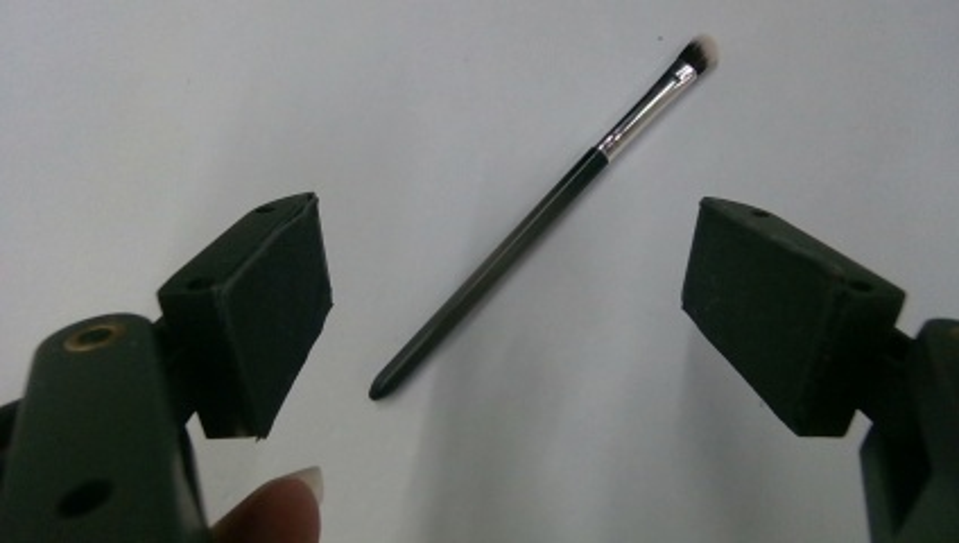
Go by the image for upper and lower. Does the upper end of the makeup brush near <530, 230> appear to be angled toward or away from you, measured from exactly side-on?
away
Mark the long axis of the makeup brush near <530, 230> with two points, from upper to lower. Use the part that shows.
<712, 40> and <370, 398>
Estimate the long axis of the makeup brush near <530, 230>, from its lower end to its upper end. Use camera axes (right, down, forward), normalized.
(0.69, -0.72, 0.09)
